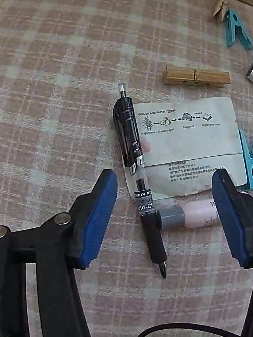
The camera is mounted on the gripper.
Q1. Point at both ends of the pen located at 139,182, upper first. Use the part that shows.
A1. 117,84 and 166,277

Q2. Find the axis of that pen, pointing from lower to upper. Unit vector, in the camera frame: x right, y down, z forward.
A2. x=-0.22, y=-0.97, z=0.02

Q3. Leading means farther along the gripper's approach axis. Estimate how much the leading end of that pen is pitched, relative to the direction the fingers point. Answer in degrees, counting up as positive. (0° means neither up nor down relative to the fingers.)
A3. 62

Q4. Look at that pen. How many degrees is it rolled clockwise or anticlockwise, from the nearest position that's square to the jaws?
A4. Anticlockwise by 16°.

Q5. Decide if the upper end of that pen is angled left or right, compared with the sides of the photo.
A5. Left.

